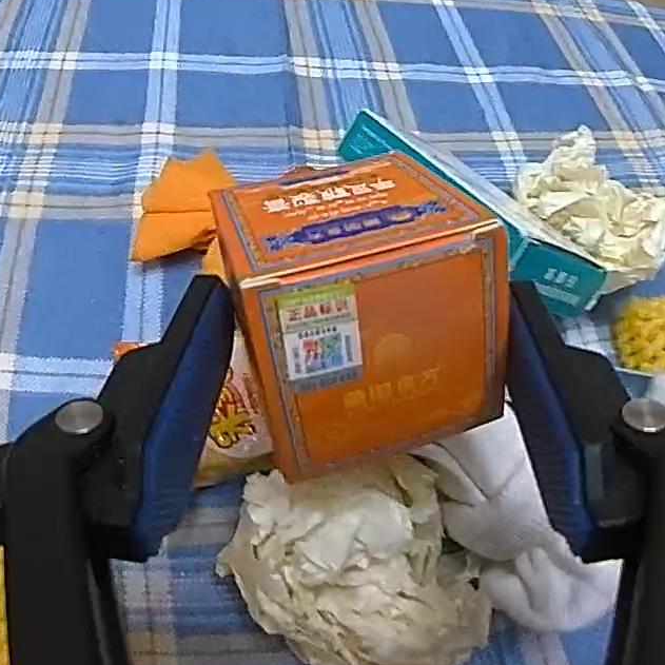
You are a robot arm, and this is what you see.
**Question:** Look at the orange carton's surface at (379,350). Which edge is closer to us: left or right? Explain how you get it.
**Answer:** Normal (right, down, forward): [0.22, 0.48, -0.85]
Result: Left

